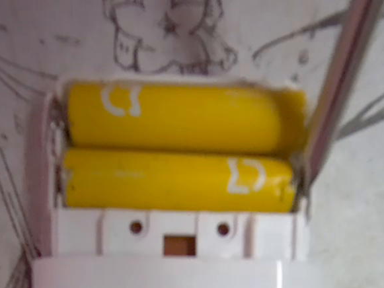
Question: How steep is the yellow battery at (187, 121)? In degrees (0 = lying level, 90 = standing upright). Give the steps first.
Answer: Ends: left (67, 115); right (306, 128)
Axis, right to left (right, down, forward): x=-1.00, y=-0.05, z=-0.07
Up: x=0.05, y=-0.42, z=-0.91
Result: 2 degrees

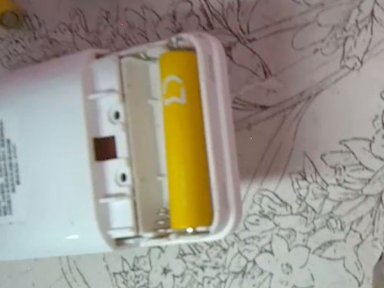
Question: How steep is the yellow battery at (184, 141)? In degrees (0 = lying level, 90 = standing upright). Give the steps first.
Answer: Ends: upper (176, 51); lower (192, 230)
Axis, lower to upper (right, down, forward): x=-0.09, y=-0.99, z=0.09
Up: x=-0.65, y=-0.12, z=-0.75
Result: 6 degrees

